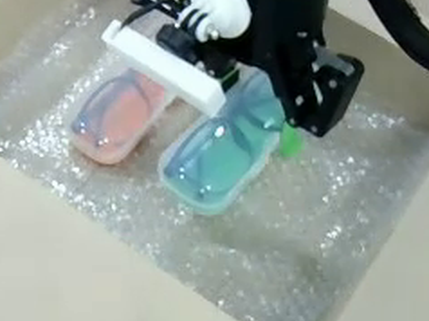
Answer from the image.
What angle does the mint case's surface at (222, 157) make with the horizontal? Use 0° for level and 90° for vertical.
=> 17 deg
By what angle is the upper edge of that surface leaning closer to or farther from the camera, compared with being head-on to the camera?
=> 12 deg farther
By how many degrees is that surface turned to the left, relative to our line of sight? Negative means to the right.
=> -8
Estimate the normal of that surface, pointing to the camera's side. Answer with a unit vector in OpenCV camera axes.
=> x=0.12, y=-0.21, z=-0.97
